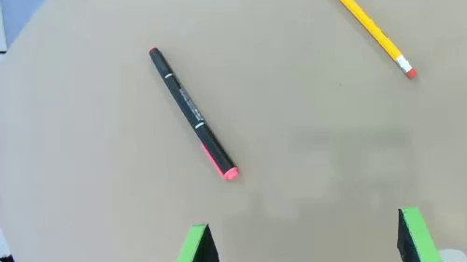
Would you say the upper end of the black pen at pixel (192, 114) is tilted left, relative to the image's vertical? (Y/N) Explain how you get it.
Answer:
Ends: upper (153, 48); lower (233, 179)
Result: Y
